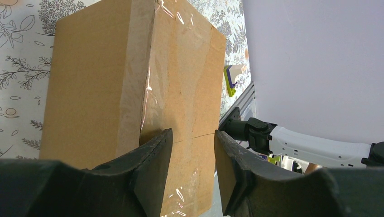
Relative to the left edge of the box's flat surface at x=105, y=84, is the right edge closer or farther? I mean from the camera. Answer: Closer.
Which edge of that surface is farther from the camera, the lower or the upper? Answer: Upper.
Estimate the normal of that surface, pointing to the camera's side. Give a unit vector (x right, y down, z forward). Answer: x=-0.55, y=-0.09, z=-0.83
